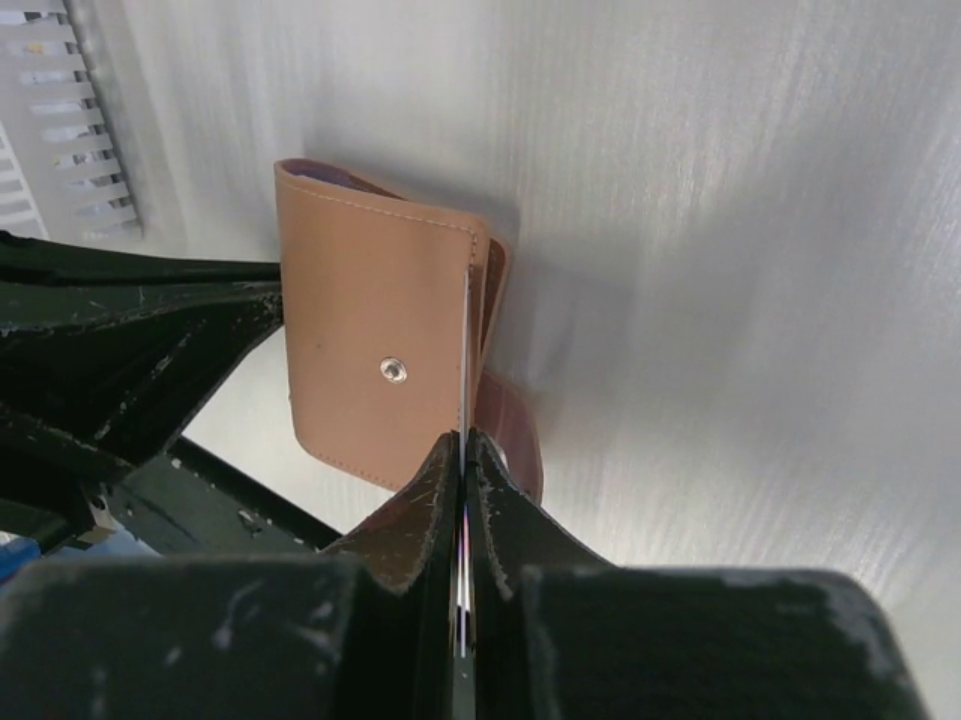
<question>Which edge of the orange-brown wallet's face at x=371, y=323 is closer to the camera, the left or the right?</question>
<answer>the right edge</answer>
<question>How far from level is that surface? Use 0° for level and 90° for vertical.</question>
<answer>8 deg</answer>
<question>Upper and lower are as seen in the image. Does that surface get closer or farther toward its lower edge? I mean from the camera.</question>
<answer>farther</answer>
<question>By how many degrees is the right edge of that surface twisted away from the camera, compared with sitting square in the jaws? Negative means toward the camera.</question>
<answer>-26</answer>
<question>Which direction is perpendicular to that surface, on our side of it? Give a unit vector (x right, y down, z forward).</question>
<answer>[-0.43, 0.43, -0.80]</answer>
